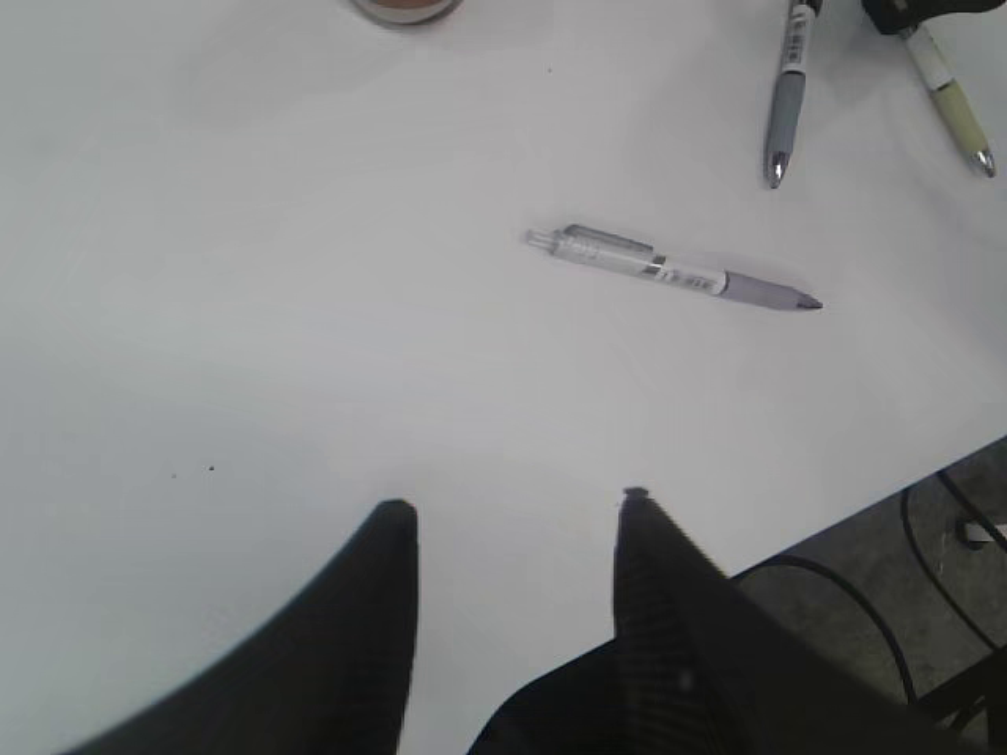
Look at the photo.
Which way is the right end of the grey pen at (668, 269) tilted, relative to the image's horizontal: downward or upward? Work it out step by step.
Ends: right (821, 309); left (527, 232)
Result: Down.
